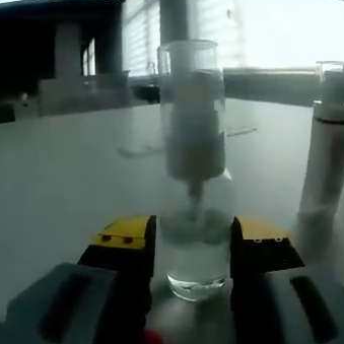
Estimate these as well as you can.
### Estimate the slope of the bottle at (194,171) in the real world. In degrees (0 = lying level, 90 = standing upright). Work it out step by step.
Ends: lower (196,300); upper (189,40)
Axis, upper to lower (right, down, forward): (0.05, 0.94, 0.33)
Up: (-0.06, -0.91, -0.41)
Result: 85 degrees.

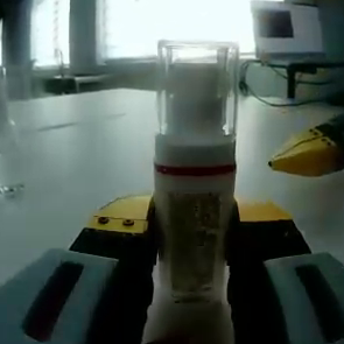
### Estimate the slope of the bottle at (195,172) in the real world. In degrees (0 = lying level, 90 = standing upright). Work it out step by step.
Ends: upper (198,41); lower (190,301)
Axis, lower to upper (right, down, forward): (0.01, -0.94, -0.34)
Up: (-0.05, -0.91, -0.41)
Result: 84 degrees.

